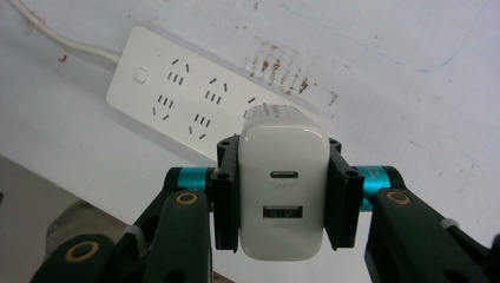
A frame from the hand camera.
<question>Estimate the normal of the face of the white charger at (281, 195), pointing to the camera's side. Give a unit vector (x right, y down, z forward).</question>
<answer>(-0.01, 0.24, -0.97)</answer>
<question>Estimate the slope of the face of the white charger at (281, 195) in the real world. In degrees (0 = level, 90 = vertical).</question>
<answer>9°</answer>
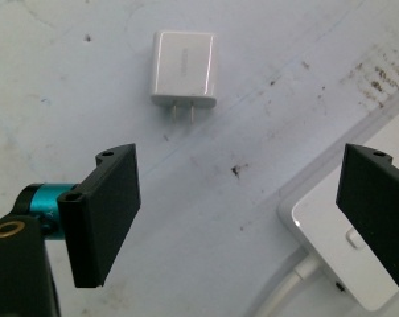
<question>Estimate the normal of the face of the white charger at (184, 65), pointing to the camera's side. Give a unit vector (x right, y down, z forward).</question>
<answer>(0.00, -0.17, -0.99)</answer>
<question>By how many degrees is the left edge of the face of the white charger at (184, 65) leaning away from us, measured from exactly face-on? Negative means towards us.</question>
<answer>3</answer>
